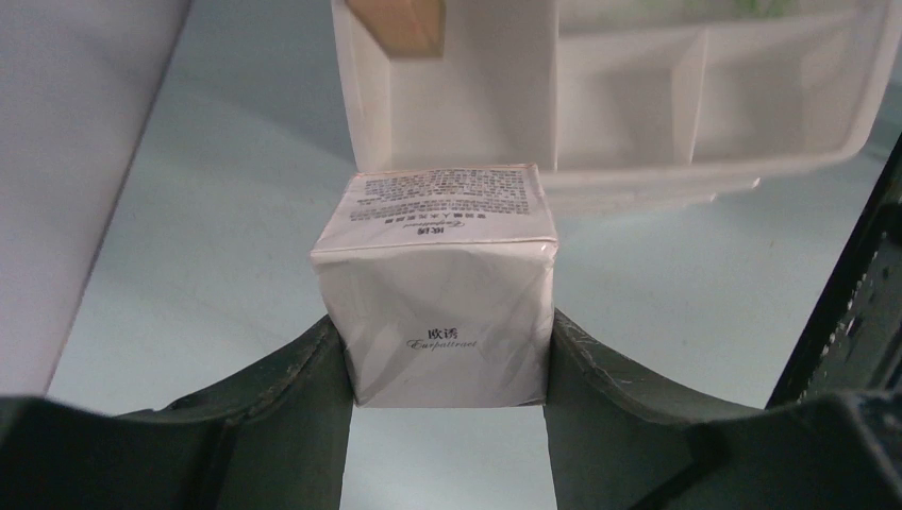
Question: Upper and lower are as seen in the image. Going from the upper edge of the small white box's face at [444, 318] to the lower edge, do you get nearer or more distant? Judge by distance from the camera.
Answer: More distant

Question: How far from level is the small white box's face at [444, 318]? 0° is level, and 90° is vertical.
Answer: 28 degrees

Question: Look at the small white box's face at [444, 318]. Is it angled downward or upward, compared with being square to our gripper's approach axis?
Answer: Up

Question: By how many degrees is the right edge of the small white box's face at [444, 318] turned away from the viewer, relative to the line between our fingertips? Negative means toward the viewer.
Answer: -3

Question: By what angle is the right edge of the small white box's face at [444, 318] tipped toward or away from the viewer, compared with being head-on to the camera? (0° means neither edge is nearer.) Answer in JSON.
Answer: {"direction": "toward", "degrees": 5}

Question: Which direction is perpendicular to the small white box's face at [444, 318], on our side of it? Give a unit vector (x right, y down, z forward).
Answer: (-0.06, 0.47, -0.88)

